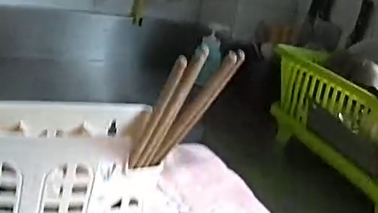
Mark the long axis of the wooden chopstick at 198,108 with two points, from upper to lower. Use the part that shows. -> 240,52 and 154,163
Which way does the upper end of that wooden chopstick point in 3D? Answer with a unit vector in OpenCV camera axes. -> [0.51, -0.64, -0.57]
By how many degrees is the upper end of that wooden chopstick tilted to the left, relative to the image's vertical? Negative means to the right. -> -38
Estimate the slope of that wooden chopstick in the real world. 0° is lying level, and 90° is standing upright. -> 63°
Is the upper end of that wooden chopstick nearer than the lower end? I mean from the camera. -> yes
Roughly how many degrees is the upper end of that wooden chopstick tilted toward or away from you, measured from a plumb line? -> toward me by 19°
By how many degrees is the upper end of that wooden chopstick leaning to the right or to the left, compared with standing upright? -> to the right by 21°
